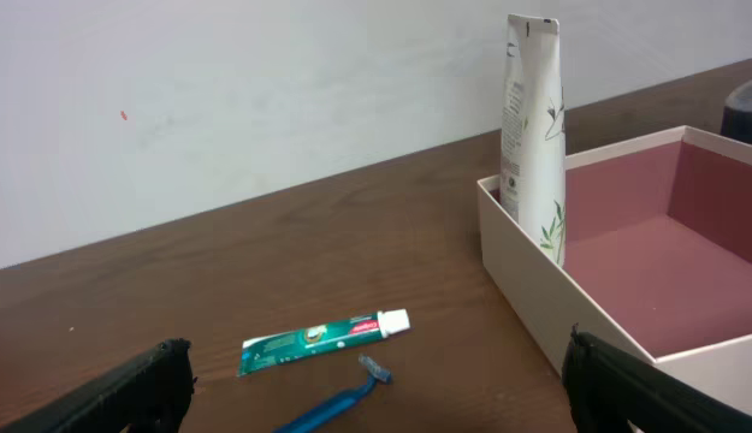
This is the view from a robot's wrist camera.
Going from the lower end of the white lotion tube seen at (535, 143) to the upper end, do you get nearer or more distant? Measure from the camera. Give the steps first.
Ends: upper (529, 10); lower (539, 265)
Axis, lower to upper (right, down, forward): [-0.20, -0.89, -0.41]
Result: Nearer
